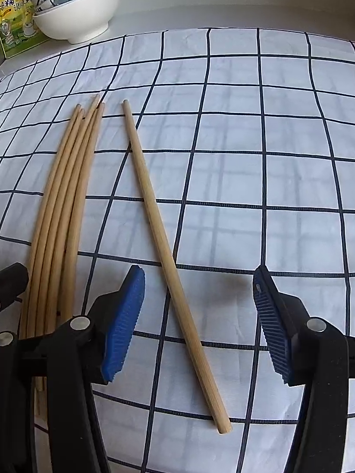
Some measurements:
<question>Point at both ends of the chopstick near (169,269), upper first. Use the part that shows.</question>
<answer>(125,100) and (227,432)</answer>
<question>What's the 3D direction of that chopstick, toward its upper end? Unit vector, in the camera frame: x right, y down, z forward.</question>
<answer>(-0.28, -0.87, 0.41)</answer>
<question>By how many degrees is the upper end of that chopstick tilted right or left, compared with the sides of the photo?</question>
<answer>17° left</answer>
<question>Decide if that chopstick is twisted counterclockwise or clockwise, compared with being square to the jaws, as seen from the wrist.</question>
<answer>counterclockwise</answer>
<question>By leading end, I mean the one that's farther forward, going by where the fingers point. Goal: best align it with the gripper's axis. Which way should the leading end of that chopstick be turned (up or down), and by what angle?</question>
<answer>turn it 46° down</answer>
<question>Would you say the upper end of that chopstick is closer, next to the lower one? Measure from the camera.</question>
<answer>no</answer>
